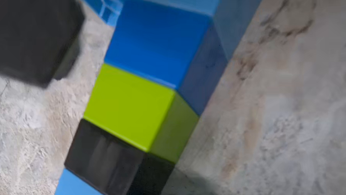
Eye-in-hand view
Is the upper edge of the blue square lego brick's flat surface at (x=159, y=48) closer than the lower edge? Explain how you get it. Normal (right, down, forward): [-0.26, -0.29, -0.92]
Result: No.
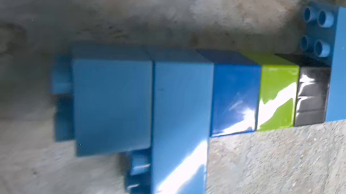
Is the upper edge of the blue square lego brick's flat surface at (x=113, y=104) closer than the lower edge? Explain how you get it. Normal (right, down, forward): [0.05, 0.36, -0.93]
Result: Yes.
